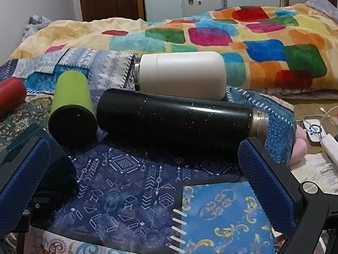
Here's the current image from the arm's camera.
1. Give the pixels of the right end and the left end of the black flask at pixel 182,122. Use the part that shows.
267,131 and 96,109
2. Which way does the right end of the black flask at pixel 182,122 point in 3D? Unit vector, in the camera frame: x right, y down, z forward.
x=0.94, y=0.15, z=-0.29
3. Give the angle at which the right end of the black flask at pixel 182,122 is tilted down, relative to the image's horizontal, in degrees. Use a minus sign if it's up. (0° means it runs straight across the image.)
8
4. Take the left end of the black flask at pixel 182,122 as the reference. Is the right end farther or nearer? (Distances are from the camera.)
nearer
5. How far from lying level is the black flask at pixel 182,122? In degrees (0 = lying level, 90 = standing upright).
2°
